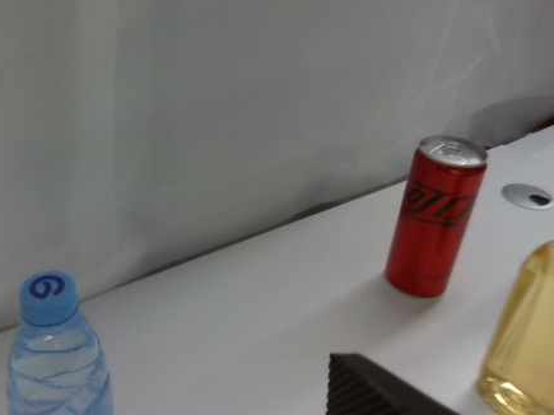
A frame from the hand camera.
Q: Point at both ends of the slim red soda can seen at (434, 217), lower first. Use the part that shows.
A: (411, 294) and (458, 137)
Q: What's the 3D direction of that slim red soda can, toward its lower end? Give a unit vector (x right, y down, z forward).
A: (-0.14, 0.88, 0.46)
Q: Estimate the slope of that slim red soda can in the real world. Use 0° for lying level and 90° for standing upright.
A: 76 degrees
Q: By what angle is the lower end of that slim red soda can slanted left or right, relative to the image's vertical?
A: 17 degrees left
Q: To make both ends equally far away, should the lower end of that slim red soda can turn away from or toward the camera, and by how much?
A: Turn it 26 degrees toward the camera
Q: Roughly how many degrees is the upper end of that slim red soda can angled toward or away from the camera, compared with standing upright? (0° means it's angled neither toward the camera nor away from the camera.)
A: 14 degrees away from the camera
